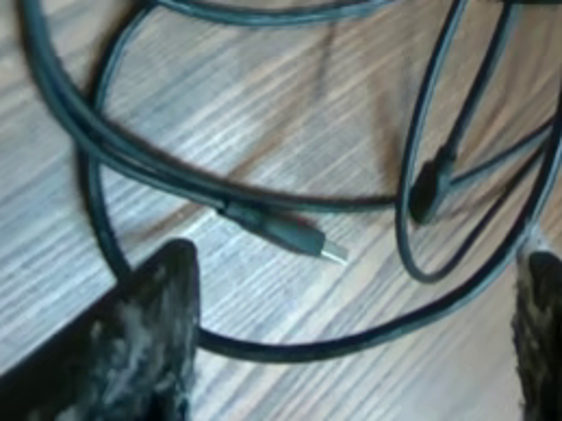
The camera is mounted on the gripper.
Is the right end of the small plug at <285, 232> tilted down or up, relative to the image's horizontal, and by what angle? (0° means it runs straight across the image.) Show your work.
Ends: right <348, 257>; left <222, 206>
Result: 22° down
